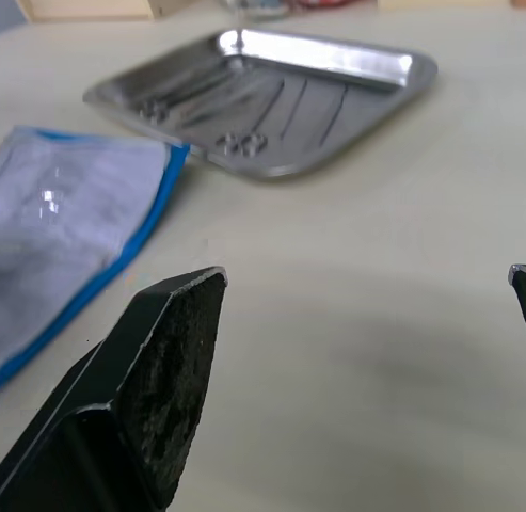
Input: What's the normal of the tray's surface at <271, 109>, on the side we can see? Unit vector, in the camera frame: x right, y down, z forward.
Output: [-0.24, -0.72, -0.65]
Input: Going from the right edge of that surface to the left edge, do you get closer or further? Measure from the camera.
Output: further
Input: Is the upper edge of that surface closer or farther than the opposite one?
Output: farther
